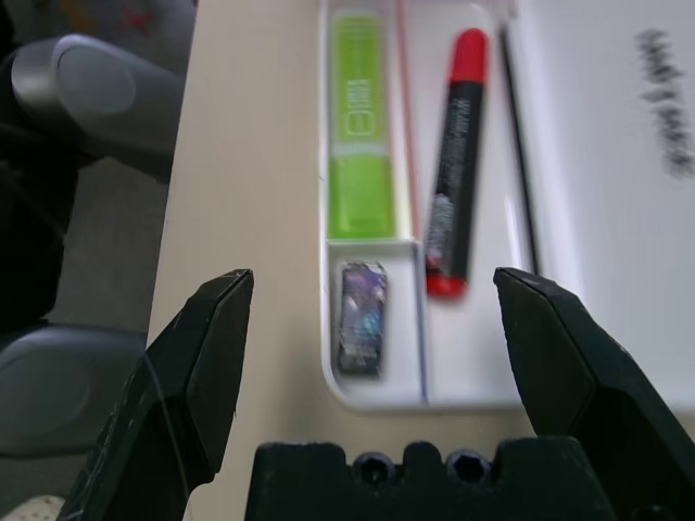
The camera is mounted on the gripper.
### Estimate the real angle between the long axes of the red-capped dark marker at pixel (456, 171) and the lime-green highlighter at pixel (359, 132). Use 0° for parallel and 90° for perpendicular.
11 deg.

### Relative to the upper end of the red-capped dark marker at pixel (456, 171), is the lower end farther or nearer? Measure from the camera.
Nearer.

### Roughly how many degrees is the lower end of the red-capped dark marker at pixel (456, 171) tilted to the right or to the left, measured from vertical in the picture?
Left by 6 deg.

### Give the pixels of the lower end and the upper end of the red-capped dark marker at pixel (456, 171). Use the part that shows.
(442, 297) and (471, 29)

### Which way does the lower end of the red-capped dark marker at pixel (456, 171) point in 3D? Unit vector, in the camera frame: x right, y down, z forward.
[-0.16, 0.96, -0.24]

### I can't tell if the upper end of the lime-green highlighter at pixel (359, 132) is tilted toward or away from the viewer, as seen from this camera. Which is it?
Away.

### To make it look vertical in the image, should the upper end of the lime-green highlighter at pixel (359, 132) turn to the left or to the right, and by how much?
Turn it right by 2 deg.

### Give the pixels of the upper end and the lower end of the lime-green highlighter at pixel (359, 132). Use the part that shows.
(355, 11) and (363, 237)

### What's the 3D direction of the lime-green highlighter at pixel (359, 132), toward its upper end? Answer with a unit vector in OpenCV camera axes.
[-0.02, -0.97, 0.24]

